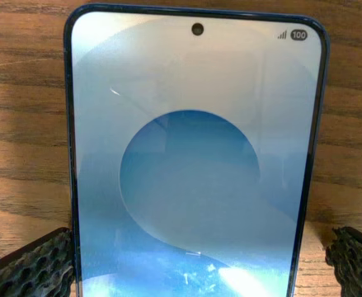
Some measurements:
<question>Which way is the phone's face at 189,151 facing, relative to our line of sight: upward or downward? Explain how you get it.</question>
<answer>Normal (right, down, forward): (-0.04, 0.21, -0.98)
Result: down</answer>
